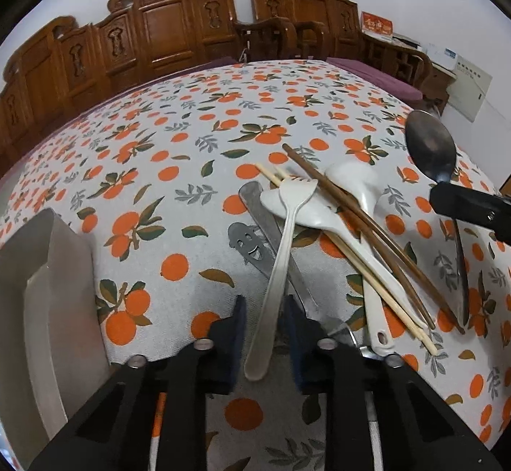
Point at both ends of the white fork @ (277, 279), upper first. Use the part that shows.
(298, 176) and (254, 381)
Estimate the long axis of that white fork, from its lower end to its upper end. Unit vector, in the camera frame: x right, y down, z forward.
(0.23, -0.92, 0.31)
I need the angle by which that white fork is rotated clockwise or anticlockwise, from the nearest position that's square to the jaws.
Clockwise by 14 degrees.
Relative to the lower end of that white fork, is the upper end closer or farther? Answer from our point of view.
Farther.
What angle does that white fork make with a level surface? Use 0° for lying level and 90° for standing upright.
14 degrees.
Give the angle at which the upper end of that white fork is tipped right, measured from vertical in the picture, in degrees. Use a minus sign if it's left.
12
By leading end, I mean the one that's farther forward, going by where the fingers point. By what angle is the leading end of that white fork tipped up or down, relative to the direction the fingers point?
Up by 59 degrees.
